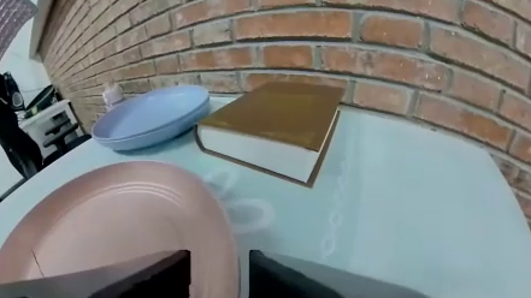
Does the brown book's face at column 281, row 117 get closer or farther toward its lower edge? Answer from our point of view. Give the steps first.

Normal (right, down, forward): (0.02, -0.82, -0.57)
Result: closer

